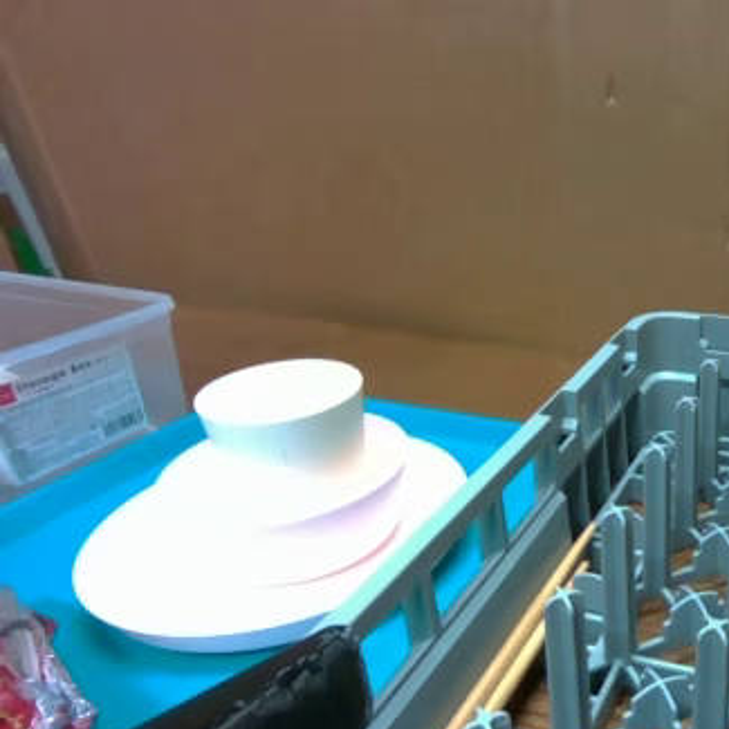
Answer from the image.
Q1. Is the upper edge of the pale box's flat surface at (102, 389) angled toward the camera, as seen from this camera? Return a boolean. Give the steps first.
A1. Normal (right, down, forward): [0.79, 0.21, -0.57]
Result: true

